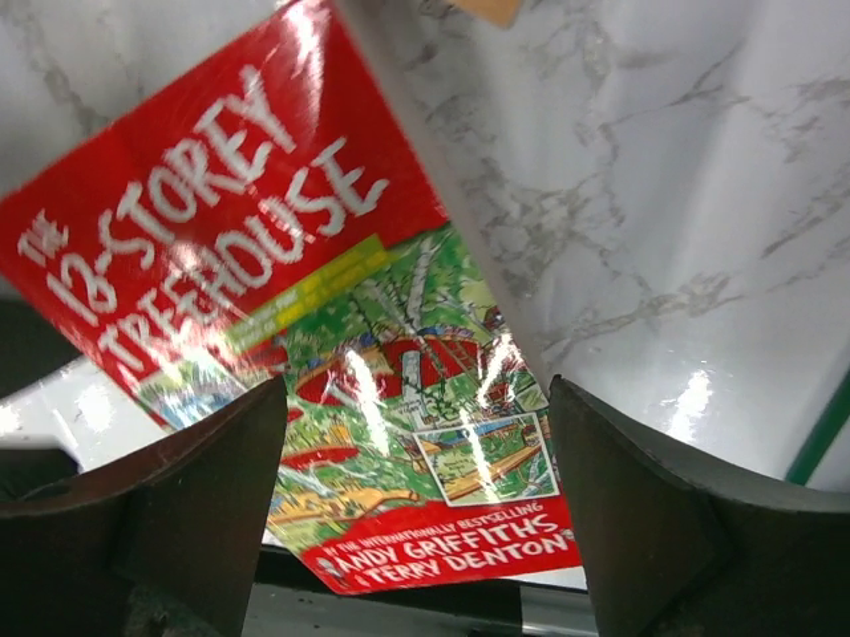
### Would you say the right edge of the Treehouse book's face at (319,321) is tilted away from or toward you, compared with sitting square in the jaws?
toward

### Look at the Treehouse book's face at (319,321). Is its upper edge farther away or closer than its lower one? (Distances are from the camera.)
closer

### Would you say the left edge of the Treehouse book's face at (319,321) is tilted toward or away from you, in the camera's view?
away

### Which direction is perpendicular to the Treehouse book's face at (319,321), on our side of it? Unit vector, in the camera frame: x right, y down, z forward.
[-0.16, 0.58, -0.80]

